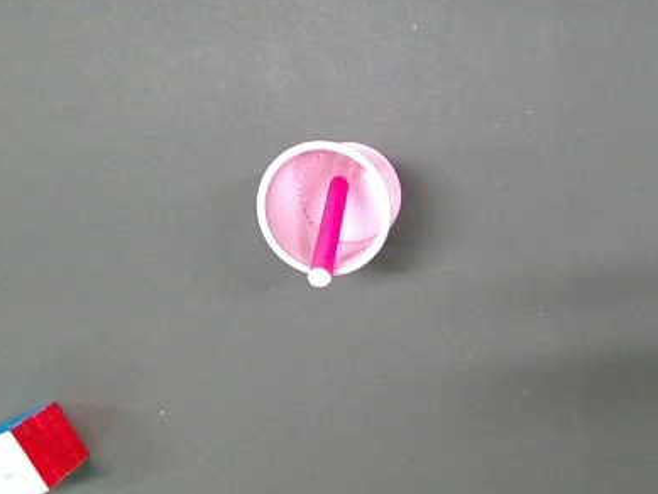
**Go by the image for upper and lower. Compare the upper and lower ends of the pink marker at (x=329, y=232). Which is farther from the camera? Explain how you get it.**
Ends: upper (x=341, y=176); lower (x=317, y=287)
Axis, lower to upper (right, down, forward): [0.15, -0.72, 0.68]
Result: The upper end.

